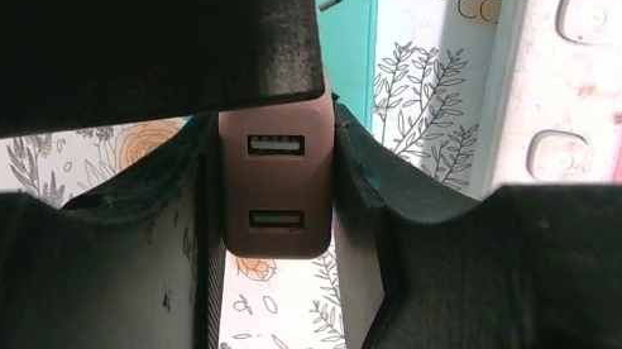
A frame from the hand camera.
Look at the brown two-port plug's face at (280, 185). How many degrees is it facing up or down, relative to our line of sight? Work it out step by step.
Normal (right, down, forward): (0.04, 0.45, -0.89)
Result: 28 degrees down

